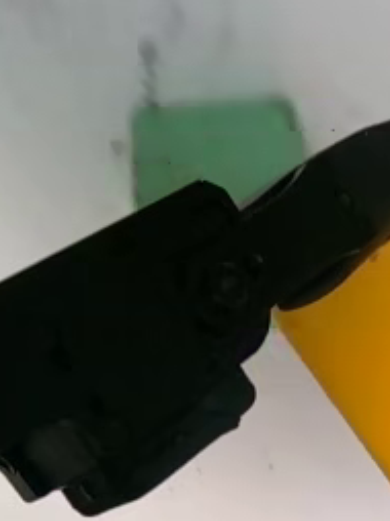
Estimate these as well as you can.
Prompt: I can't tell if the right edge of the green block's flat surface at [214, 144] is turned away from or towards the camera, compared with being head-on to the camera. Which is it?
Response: towards

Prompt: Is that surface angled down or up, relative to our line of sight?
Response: up

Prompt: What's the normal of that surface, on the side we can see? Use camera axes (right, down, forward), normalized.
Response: x=-0.16, y=-0.77, z=-0.61

